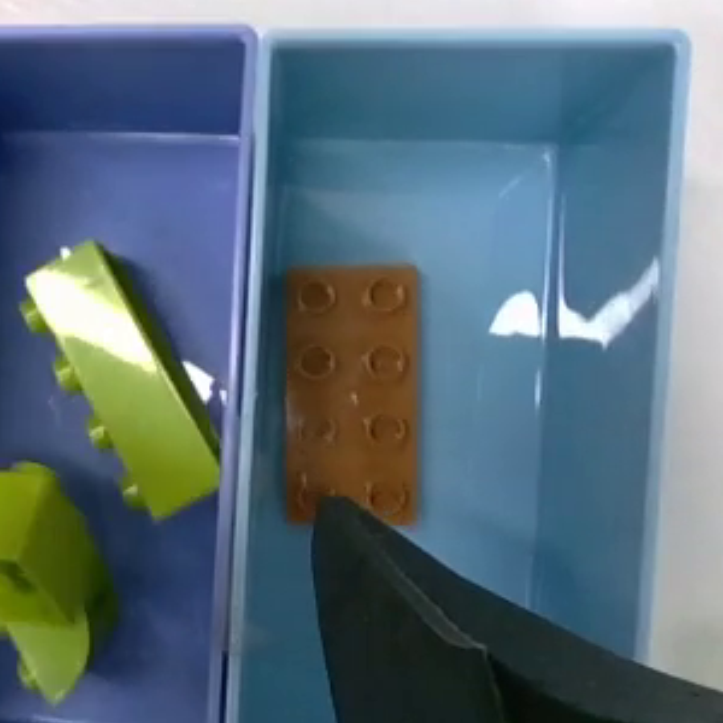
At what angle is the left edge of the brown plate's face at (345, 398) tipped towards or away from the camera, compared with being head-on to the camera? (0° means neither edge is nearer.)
6° towards the camera.
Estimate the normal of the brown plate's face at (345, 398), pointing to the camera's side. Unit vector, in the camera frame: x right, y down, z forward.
(0.12, -0.01, -0.99)
